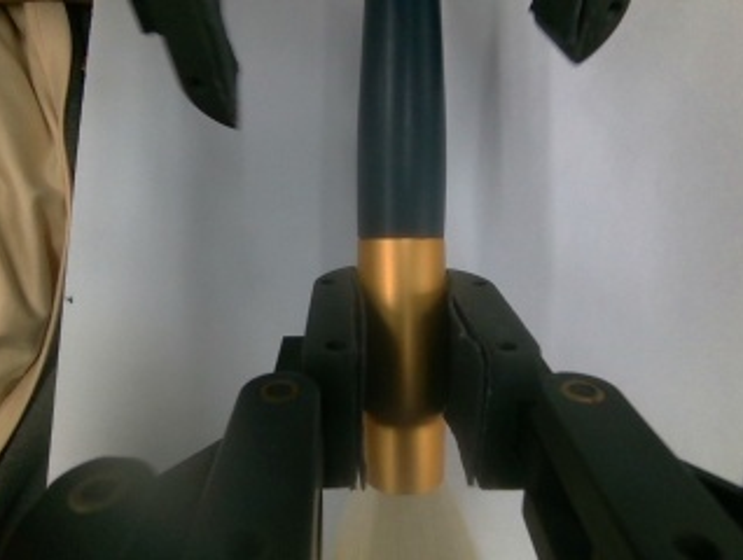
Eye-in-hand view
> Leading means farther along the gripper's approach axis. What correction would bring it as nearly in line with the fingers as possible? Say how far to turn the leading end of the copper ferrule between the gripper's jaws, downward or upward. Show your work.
Ends: upper (407,238); lower (403,493)
Axis, lower to upper (right, down, forward): x=0.01, y=-1.00, z=-0.04
Fingers: x=-0.04, y=-0.31, z=0.95
Result: Turn it 74° down
